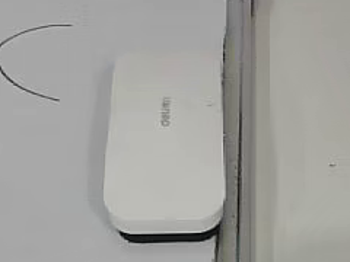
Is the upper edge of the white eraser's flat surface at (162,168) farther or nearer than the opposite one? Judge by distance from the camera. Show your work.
Normal (right, down, forward): [-0.14, -0.76, -0.63]
Result: Farther.

